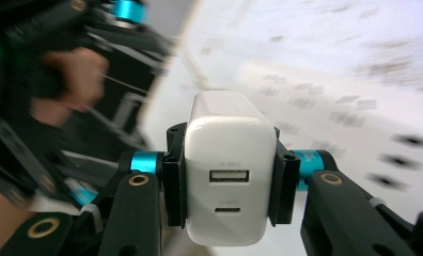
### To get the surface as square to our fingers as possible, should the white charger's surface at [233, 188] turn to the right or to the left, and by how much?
Turn it 2° to the right

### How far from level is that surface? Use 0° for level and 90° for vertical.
63°

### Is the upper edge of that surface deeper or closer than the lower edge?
Closer

